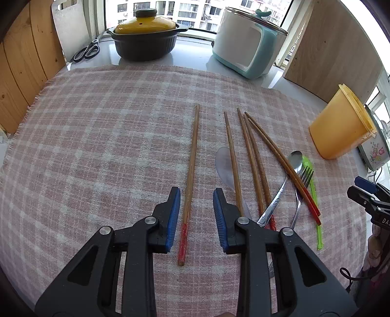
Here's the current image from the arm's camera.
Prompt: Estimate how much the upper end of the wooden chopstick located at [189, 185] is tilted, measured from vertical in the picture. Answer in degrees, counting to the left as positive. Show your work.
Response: Ends: upper [198, 104]; lower [181, 266]
Result: -6

